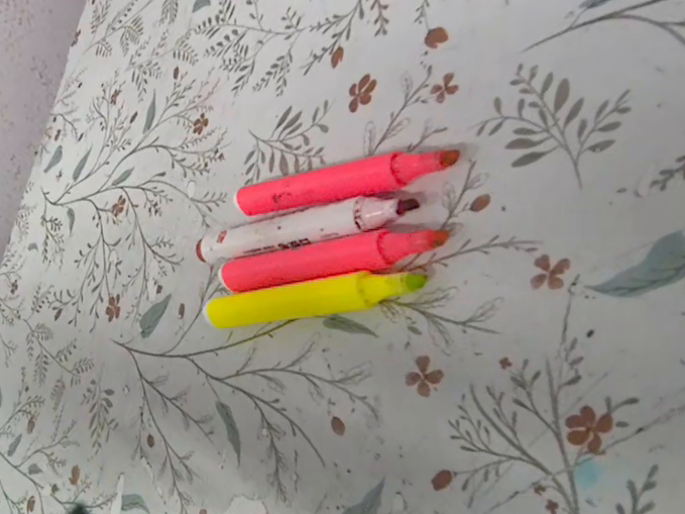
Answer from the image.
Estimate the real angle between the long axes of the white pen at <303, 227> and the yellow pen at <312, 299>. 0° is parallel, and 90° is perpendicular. 2°.
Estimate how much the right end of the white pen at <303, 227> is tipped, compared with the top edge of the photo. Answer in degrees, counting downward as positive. -12
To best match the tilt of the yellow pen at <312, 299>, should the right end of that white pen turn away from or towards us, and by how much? Turn it away from us by 1°.
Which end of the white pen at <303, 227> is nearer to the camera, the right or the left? Right.
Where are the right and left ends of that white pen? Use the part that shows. <419, 202> and <196, 250>
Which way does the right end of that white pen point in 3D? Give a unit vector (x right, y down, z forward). (0.80, -0.12, -0.59)
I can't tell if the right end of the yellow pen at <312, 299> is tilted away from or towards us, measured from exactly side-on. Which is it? Towards.
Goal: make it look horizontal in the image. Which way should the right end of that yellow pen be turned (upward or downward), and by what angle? Turn it down by 9°.
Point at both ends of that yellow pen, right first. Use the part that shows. <426, 281> and <206, 316>
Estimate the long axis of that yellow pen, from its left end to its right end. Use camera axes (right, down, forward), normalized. (0.80, -0.16, -0.58)
